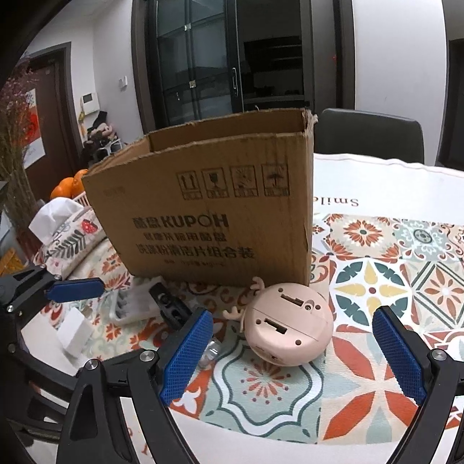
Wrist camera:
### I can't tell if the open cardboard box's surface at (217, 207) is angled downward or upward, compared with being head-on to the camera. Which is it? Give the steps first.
Normal (right, down, forward): [-0.28, 0.62, -0.73]
Result: Downward

